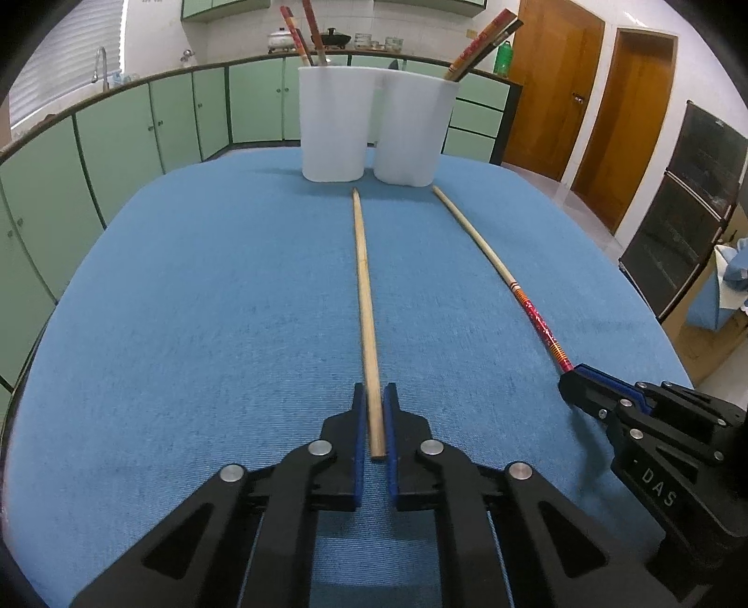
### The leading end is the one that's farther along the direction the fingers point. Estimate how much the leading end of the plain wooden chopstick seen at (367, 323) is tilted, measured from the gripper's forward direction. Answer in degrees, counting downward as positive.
-36

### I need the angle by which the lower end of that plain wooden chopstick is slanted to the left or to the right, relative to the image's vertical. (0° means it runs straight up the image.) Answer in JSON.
{"direction": "right", "degrees": 5}

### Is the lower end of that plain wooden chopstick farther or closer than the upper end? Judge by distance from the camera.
closer

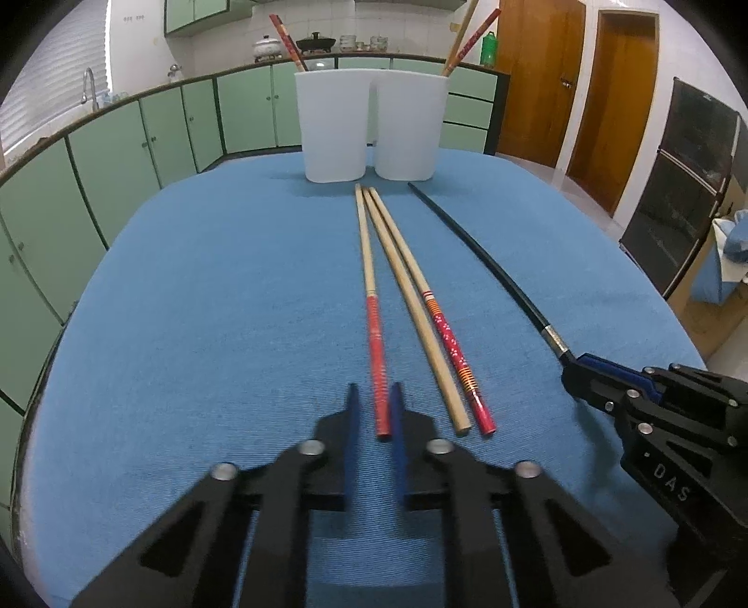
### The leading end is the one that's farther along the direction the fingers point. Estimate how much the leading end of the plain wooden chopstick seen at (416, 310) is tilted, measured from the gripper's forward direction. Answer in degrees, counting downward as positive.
-35

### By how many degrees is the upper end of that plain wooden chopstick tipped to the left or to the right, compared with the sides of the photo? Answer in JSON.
{"direction": "left", "degrees": 23}

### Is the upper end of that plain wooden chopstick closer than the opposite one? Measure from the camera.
no

